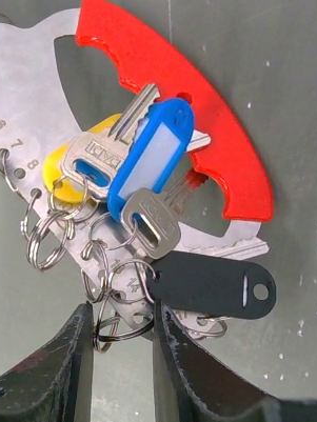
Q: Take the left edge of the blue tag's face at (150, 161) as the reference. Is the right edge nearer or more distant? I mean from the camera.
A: more distant
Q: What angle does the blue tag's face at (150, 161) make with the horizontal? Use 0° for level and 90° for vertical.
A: 53 deg
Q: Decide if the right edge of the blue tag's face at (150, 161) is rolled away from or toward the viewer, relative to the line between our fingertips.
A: away from the viewer
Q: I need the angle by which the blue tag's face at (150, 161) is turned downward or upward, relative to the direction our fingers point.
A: upward by 37 deg
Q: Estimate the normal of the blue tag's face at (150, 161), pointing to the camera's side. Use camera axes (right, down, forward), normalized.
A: x=0.44, y=0.12, z=-0.89
